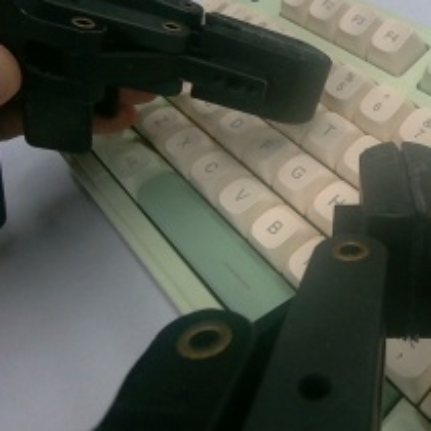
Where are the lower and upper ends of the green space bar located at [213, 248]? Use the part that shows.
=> [274, 313] and [150, 179]
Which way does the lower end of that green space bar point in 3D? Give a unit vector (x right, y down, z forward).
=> (0.51, 0.54, -0.67)
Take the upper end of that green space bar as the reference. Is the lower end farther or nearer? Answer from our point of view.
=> Nearer
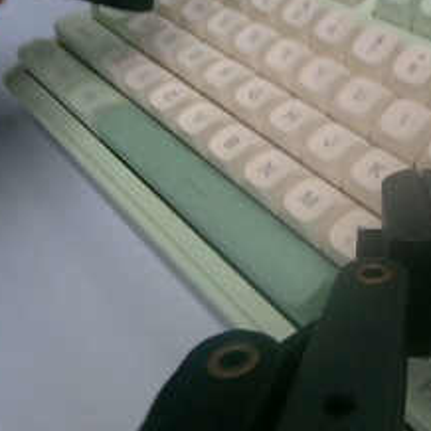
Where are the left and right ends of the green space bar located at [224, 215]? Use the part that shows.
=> [106, 110] and [325, 306]
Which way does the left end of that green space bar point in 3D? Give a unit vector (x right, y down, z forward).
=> (-0.54, -0.53, 0.65)
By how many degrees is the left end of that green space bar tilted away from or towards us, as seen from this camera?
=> 45° away
